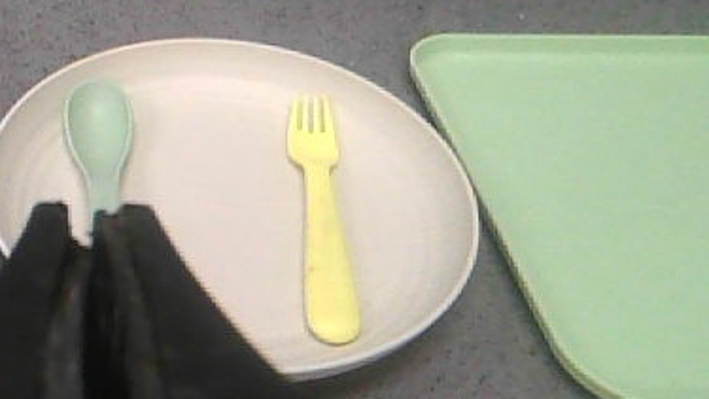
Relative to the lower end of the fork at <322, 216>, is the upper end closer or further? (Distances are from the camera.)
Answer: Further.
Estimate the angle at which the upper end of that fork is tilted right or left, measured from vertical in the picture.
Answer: Left by 7 degrees.
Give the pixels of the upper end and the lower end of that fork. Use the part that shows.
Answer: <308, 96> and <337, 343>
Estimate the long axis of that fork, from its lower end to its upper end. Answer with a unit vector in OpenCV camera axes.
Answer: [-0.09, -0.65, 0.75]
